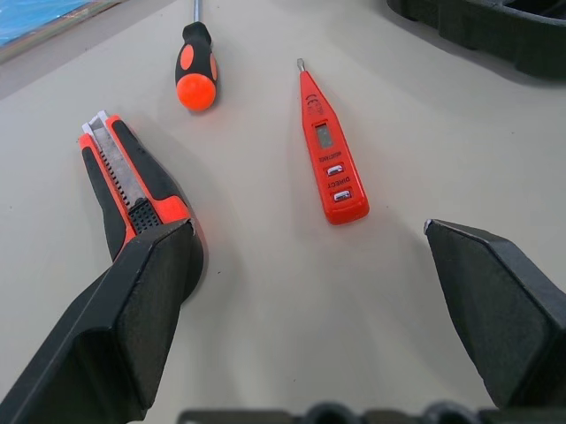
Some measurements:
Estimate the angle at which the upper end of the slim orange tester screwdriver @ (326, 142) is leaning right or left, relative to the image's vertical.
Left by 16 degrees
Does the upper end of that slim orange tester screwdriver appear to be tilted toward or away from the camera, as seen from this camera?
Away
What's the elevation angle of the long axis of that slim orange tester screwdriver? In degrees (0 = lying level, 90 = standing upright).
1 degree
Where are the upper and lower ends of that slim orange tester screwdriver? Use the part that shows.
(301, 58) and (349, 222)
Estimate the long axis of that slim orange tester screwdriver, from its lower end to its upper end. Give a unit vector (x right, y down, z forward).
x=-0.13, y=-0.81, z=0.58
